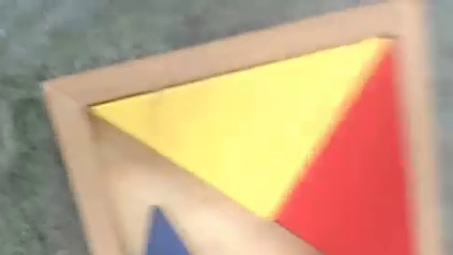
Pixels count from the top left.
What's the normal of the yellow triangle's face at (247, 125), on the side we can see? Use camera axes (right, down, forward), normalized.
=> [0.22, 0.01, -0.98]
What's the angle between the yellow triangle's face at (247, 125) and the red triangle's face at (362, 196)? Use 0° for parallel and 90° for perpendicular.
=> 0°
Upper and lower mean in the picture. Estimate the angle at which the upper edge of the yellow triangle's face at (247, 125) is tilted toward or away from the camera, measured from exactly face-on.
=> 0°
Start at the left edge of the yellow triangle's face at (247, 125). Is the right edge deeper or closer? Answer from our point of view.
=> Deeper
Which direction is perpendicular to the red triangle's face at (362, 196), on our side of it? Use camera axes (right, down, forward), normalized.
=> [0.22, 0.01, -0.98]
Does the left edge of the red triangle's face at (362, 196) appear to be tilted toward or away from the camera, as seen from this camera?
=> Toward the camera
